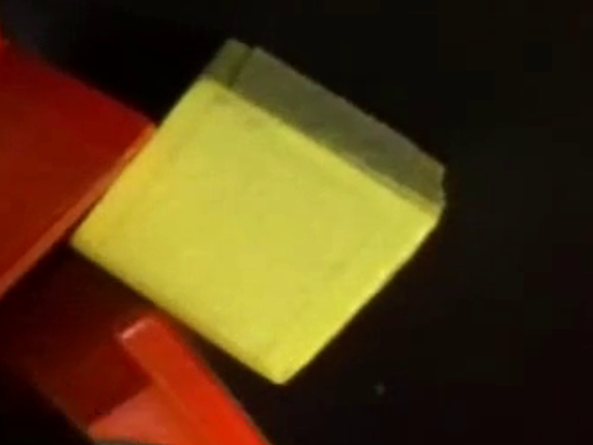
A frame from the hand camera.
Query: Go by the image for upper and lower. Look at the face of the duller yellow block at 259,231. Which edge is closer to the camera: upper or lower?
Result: The upper edge
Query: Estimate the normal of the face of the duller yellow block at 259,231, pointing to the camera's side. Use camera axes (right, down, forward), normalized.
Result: [0.10, 0.17, -0.98]
